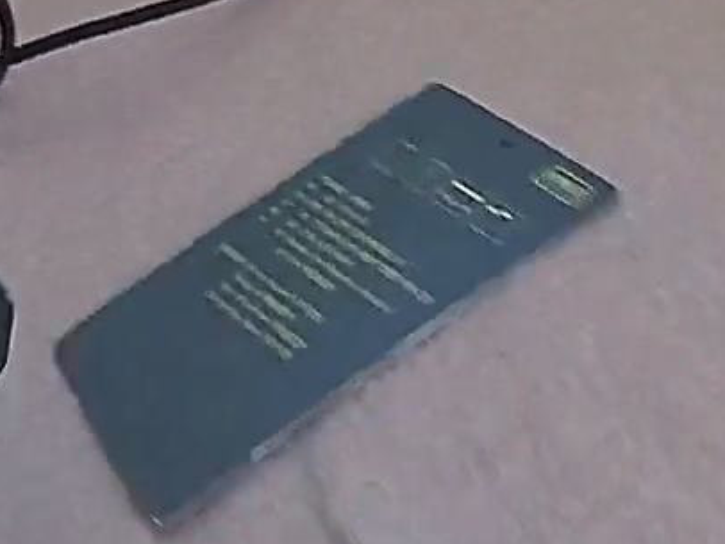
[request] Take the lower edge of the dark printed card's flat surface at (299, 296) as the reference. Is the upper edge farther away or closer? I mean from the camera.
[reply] farther away
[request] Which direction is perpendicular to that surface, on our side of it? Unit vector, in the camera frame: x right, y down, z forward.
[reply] x=-0.16, y=-0.72, z=-0.68
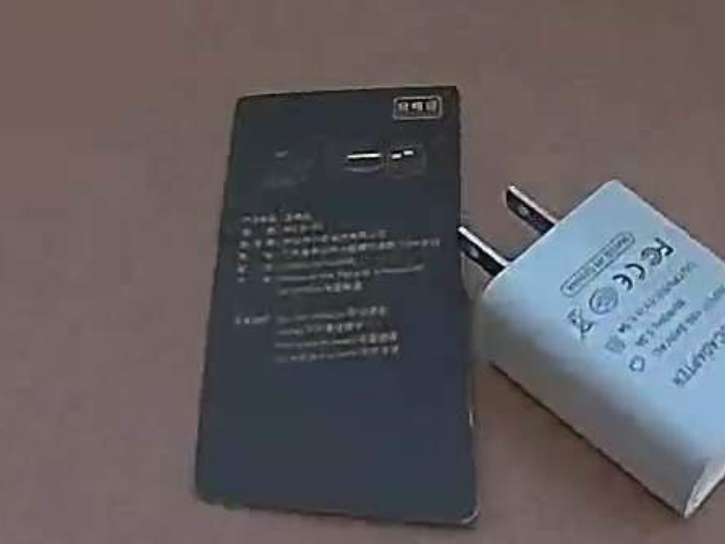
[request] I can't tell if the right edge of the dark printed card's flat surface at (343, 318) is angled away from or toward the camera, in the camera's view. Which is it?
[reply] toward
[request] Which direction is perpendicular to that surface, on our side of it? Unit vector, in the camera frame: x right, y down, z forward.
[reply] x=-0.16, y=-0.57, z=-0.81
